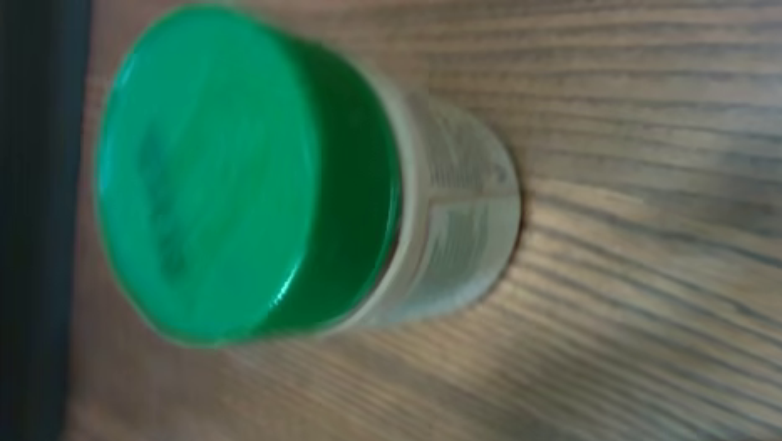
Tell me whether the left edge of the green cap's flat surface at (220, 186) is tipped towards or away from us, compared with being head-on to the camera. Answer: away
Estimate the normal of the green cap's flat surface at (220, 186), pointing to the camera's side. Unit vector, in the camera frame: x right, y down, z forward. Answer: [-0.60, -0.05, -0.80]
